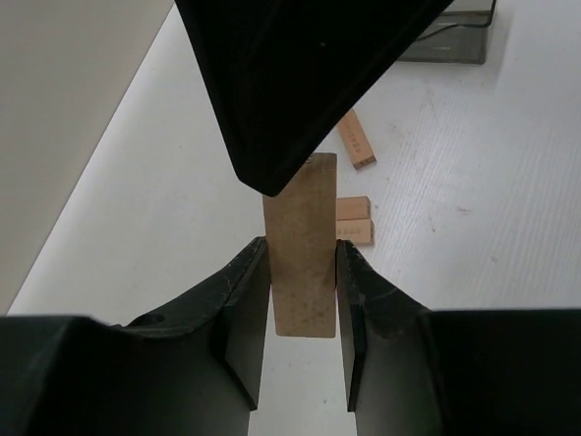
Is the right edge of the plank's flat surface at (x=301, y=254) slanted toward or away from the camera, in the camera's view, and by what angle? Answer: 2° toward
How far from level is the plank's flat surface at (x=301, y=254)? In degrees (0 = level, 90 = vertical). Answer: 47°
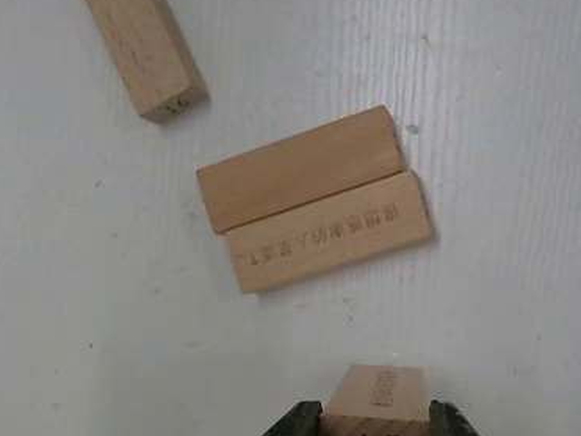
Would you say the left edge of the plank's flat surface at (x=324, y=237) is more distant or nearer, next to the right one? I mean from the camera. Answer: More distant
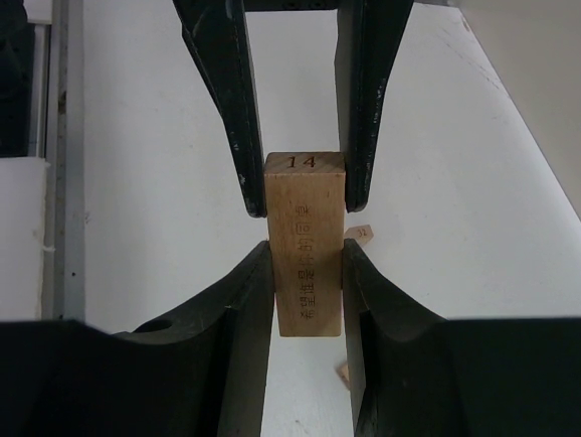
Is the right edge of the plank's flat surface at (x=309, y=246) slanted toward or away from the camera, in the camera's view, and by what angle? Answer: 1° toward
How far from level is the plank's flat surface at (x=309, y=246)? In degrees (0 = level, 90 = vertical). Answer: 62°
